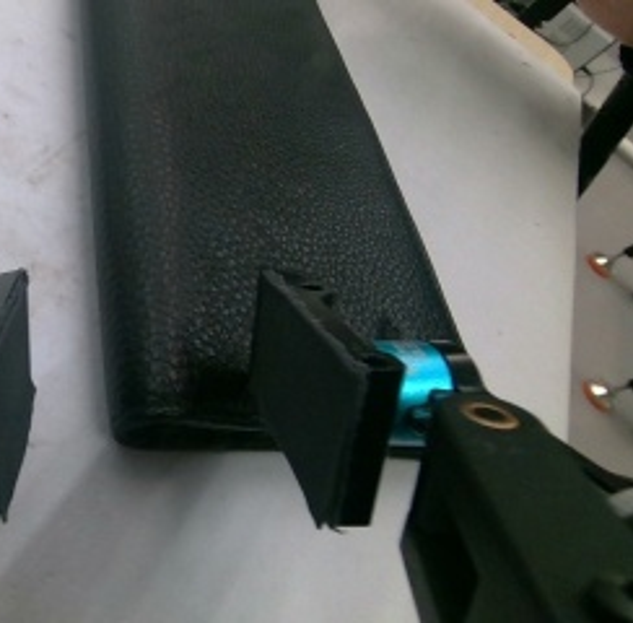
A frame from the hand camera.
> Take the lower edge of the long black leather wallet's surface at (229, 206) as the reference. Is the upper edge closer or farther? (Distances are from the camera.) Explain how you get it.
Normal (right, down, forward): (0.59, -0.47, -0.66)
Result: Farther
